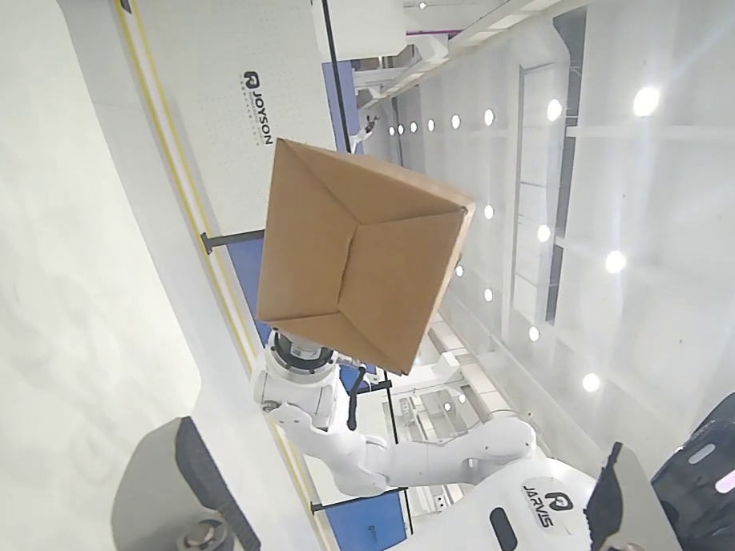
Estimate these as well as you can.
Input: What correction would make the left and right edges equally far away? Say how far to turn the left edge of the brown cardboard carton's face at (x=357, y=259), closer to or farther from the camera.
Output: Turn it closer to the camera by 18°.
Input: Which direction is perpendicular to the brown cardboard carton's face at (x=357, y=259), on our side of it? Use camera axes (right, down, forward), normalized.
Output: x=-0.29, y=0.15, z=-0.94
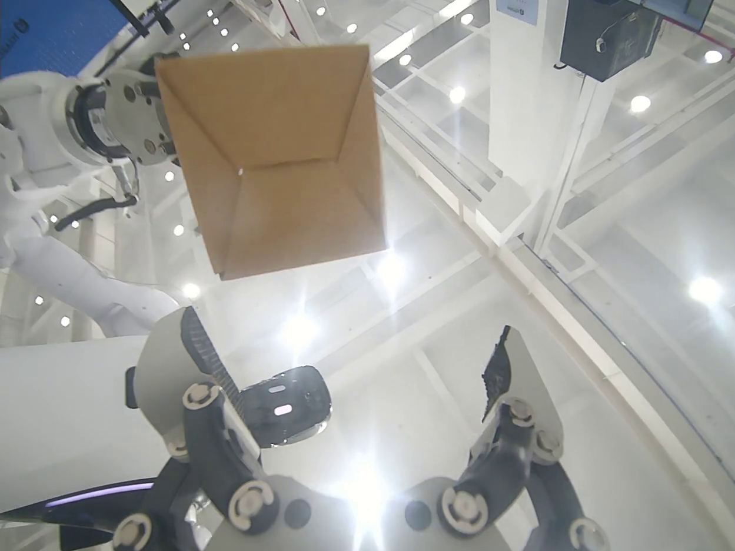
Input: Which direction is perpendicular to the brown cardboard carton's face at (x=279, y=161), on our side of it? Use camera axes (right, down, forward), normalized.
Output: x=0.27, y=0.21, z=-0.94
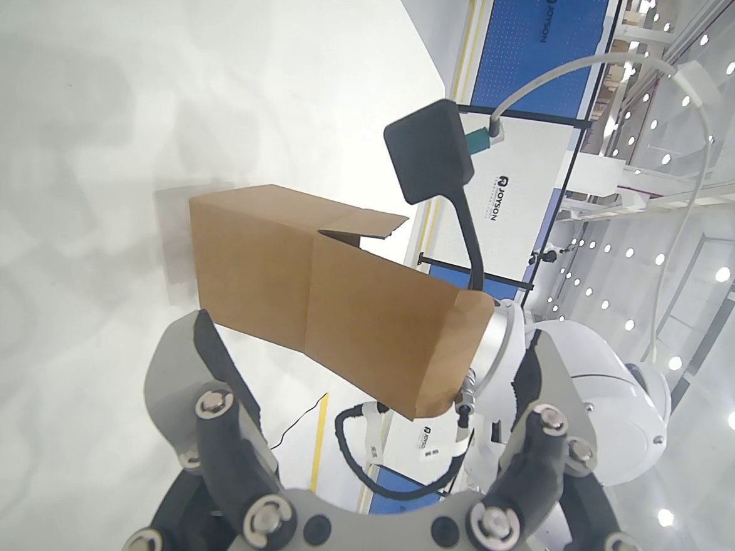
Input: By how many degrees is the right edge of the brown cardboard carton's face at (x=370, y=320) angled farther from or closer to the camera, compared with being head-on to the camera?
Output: Closer by 34°.
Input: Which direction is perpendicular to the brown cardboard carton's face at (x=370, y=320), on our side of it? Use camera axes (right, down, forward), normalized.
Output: x=-0.53, y=0.20, z=-0.82
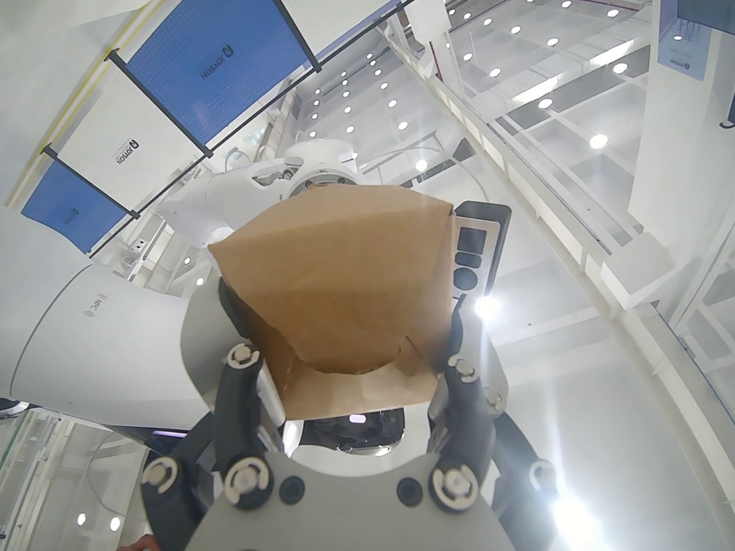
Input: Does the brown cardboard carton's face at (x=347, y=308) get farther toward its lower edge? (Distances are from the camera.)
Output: Yes.
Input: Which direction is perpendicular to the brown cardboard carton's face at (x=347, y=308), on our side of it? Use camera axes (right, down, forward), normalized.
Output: x=0.11, y=0.35, z=-0.93
